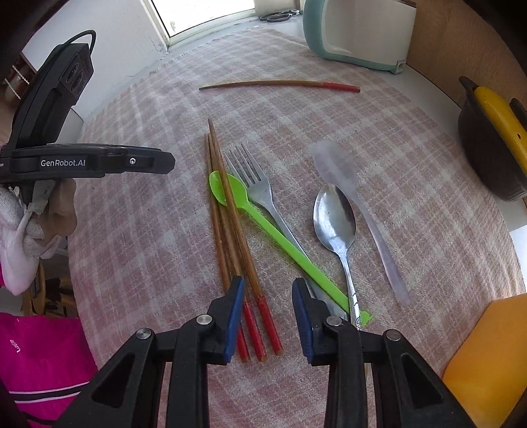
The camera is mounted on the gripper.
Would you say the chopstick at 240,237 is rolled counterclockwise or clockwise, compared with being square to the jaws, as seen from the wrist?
Counterclockwise.
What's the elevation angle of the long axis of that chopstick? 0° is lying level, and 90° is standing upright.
1°.
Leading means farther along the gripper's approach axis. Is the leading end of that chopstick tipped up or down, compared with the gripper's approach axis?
Up.
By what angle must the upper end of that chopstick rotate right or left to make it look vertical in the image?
Turn it 17° right.
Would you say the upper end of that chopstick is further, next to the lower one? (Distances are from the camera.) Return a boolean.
True
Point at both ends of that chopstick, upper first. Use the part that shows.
208,118 and 279,355
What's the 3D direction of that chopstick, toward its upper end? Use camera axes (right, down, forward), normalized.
(-0.31, -0.88, 0.37)
